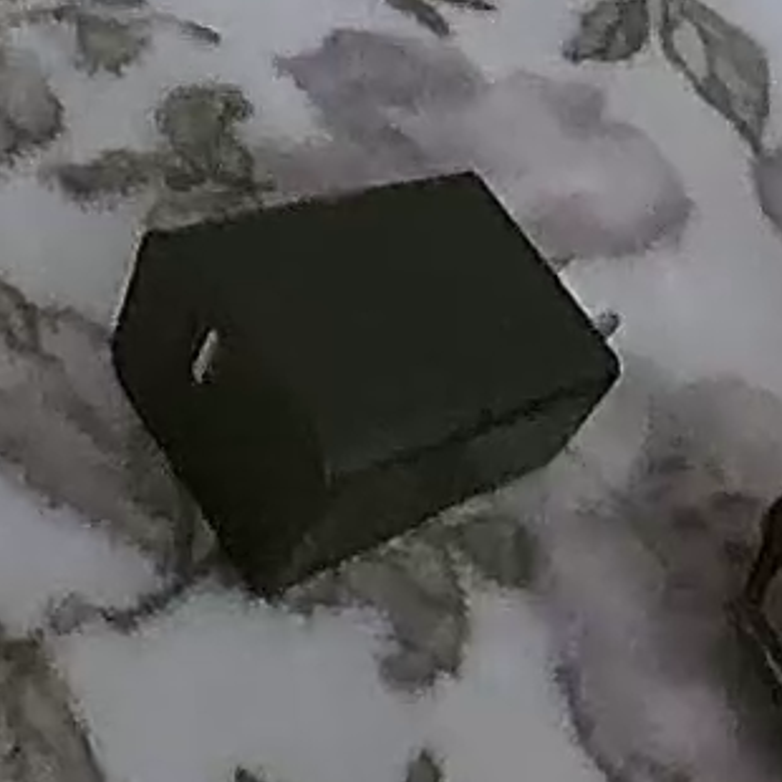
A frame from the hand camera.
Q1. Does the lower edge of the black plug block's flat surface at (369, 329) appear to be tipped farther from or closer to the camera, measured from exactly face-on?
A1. Closer

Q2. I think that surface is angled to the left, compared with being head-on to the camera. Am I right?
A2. No

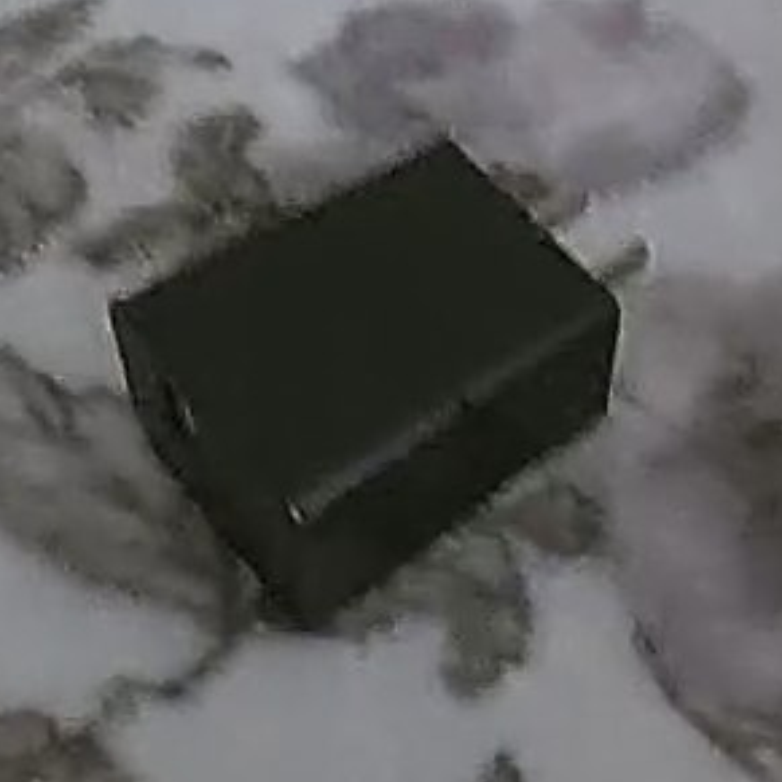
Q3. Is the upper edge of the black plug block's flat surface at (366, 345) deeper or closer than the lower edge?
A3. Deeper

